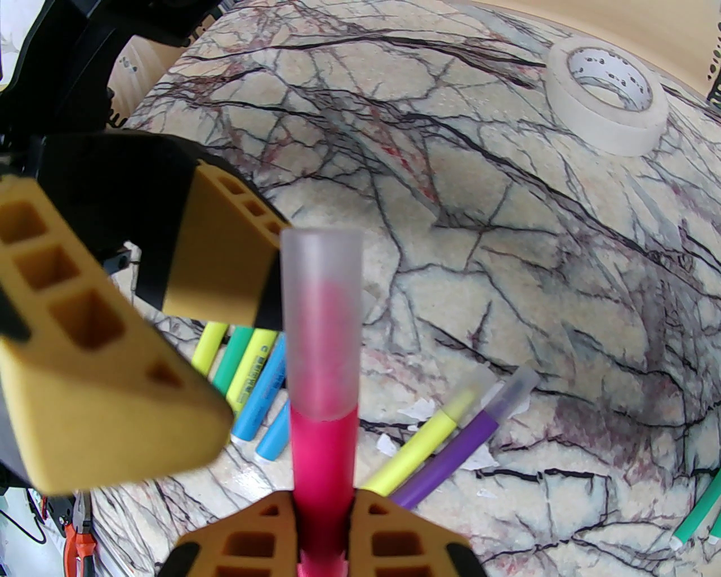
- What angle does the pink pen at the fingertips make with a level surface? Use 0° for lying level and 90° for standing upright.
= 29°.
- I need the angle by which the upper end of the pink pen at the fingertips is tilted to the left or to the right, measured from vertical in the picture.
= Left by 1°.
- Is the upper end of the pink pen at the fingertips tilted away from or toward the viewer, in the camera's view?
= Toward.
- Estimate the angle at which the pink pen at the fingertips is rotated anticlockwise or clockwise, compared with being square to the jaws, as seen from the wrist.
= 0°.
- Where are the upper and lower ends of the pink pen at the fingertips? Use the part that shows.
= (321, 229) and (324, 576)
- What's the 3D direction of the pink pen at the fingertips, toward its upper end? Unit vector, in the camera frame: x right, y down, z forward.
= (0.01, -0.98, -0.22)
